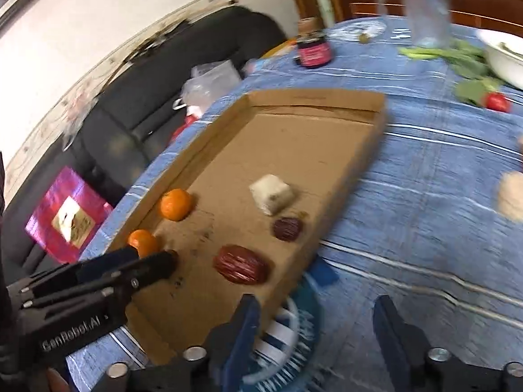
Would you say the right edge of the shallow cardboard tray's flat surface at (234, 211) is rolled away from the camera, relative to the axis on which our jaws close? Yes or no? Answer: No
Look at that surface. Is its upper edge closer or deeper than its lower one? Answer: Deeper
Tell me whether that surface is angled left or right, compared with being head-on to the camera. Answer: Left
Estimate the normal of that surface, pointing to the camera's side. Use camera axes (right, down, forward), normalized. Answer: (-0.40, -0.64, -0.65)
